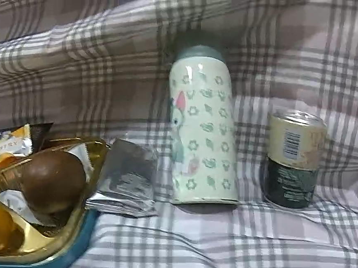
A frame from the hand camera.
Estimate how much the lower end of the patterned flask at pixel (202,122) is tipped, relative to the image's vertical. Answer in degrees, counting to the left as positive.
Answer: 0
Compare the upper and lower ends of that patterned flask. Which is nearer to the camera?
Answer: The lower end
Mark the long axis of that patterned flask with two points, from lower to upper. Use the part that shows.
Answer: (201,203) and (200,43)
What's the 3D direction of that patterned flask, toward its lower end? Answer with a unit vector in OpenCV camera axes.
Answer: [-0.02, 0.96, -0.29]
